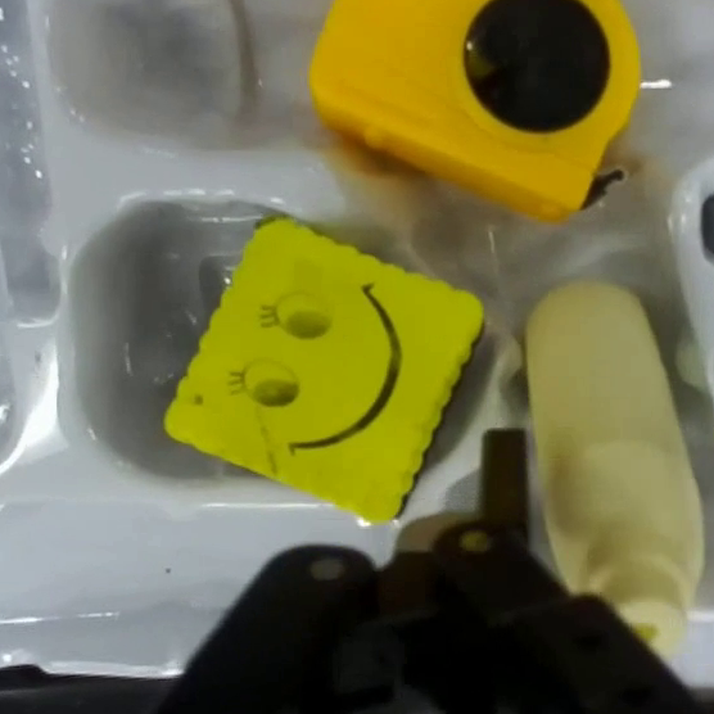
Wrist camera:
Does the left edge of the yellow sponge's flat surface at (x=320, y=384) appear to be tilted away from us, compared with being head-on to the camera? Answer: Yes.
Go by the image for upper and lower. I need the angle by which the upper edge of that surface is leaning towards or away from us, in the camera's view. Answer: 3° away from us.
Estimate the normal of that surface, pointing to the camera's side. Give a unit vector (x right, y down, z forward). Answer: (-0.10, -0.08, -0.99)
